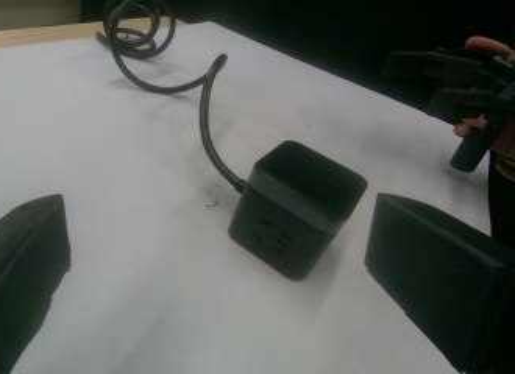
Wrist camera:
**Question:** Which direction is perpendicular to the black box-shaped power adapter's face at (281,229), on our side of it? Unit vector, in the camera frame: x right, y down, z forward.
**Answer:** (-0.44, 0.39, -0.81)

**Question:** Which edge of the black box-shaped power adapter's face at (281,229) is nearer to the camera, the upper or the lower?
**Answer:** Upper.

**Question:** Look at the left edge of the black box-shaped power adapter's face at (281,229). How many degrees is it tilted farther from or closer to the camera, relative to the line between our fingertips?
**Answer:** Farther by 37 degrees.

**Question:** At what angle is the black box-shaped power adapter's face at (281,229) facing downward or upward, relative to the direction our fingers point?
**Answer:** Down by 12 degrees.

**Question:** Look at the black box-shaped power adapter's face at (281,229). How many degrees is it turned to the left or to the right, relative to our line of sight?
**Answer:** Left by 27 degrees.

